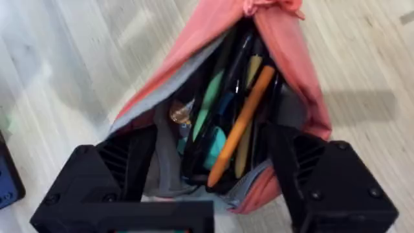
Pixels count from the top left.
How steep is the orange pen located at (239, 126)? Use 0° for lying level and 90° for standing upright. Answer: 8 deg
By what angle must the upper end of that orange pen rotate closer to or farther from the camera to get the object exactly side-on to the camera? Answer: turn it closer to the camera by 1 deg
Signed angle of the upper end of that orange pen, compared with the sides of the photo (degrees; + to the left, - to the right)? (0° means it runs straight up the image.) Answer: -27
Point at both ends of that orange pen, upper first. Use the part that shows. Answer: (270, 66) and (209, 186)
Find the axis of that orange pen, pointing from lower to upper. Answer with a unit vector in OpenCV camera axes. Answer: (0.45, -0.89, 0.00)
